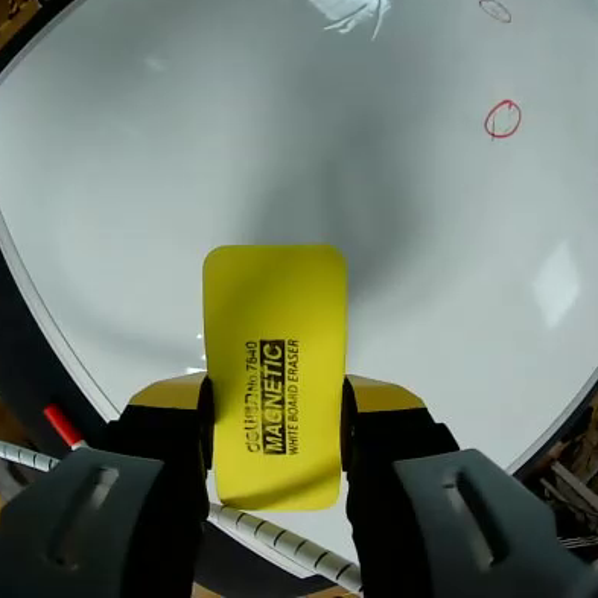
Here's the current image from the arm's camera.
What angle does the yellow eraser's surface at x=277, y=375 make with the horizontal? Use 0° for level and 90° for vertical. 9°
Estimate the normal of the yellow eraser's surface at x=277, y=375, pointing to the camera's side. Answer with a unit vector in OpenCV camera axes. (0.05, 0.04, -1.00)
